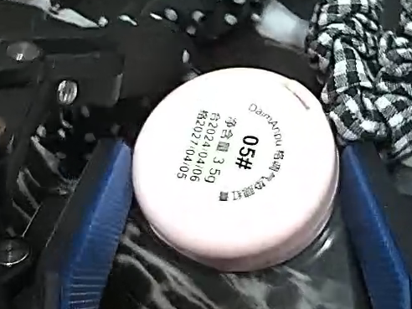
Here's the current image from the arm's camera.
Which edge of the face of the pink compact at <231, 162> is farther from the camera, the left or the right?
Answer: the left edge
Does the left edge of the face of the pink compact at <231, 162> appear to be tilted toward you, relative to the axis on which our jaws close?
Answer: no
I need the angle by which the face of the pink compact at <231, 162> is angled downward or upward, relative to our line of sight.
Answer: upward by 23°
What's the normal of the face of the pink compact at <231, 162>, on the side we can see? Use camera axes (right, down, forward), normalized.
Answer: (-0.25, -0.39, -0.89)
